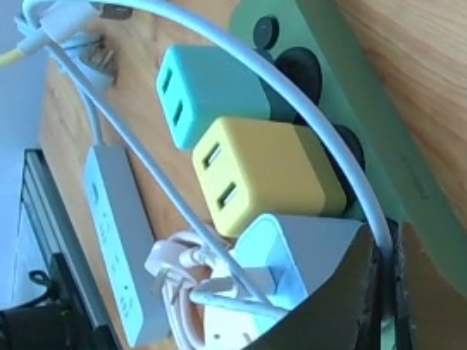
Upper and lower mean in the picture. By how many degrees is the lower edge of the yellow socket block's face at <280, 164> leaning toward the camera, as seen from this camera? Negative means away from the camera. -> 40
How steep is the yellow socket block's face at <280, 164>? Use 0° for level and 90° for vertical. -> 84 degrees
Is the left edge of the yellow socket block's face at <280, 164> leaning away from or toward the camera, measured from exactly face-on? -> Toward the camera
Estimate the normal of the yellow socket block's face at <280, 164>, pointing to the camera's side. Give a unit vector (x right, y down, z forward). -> x=0.23, y=-0.60, z=-0.76
